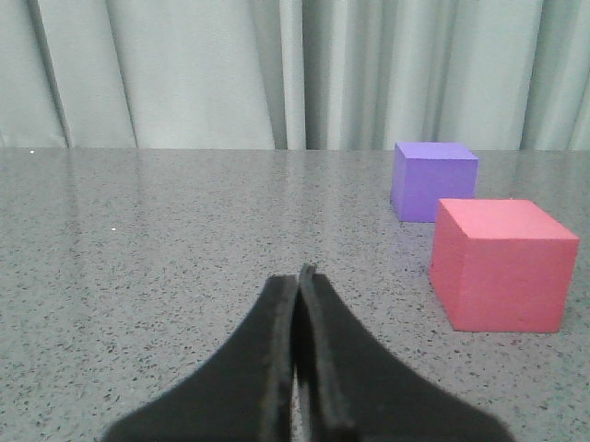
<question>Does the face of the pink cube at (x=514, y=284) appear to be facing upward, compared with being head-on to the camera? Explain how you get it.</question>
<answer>Normal (right, down, forward): (-0.03, 0.40, -0.92)
Result: No.</answer>
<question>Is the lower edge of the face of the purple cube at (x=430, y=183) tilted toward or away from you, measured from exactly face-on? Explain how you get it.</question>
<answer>Normal (right, down, forward): (-0.07, 0.39, -0.92)
Result: Away.</answer>
